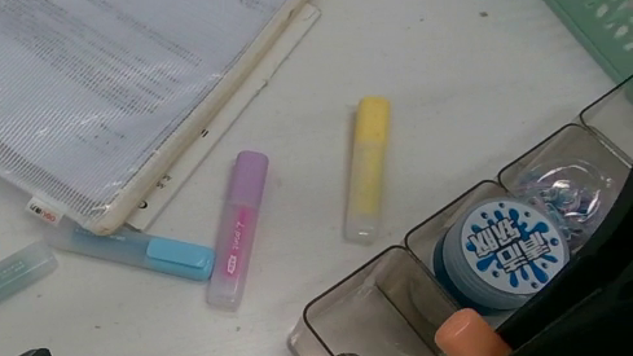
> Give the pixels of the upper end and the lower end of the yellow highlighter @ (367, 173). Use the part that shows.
(375, 97) and (360, 243)
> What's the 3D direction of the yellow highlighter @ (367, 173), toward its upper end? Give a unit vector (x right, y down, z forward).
(0.09, -0.88, 0.47)
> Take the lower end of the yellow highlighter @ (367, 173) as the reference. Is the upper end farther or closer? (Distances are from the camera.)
Farther.
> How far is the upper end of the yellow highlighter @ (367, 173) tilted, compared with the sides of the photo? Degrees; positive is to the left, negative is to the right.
-6
